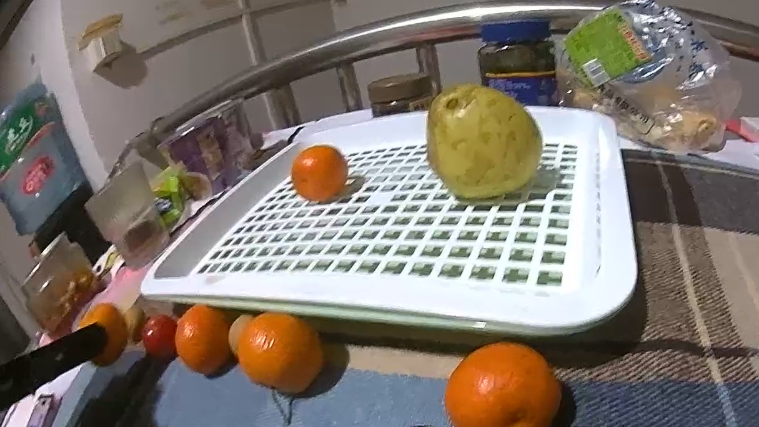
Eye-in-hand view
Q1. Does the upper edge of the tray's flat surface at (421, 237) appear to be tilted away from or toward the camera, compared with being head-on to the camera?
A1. away

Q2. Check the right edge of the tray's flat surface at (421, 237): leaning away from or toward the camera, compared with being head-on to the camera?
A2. toward

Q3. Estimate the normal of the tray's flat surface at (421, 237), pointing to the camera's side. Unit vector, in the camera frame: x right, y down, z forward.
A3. (-0.28, -0.85, -0.44)

